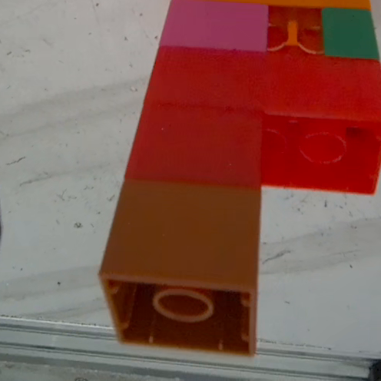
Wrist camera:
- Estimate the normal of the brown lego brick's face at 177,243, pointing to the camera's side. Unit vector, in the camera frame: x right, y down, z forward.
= x=-0.04, y=-0.47, z=-0.88
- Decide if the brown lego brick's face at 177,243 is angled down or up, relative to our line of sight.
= up
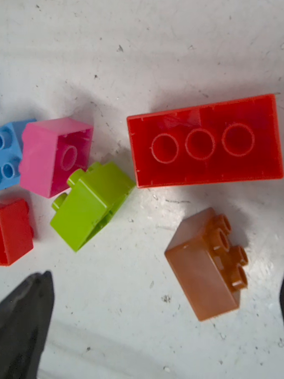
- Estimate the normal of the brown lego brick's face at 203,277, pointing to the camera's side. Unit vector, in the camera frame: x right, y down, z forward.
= x=-0.37, y=0.30, z=-0.88
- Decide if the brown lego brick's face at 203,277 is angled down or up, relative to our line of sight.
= down
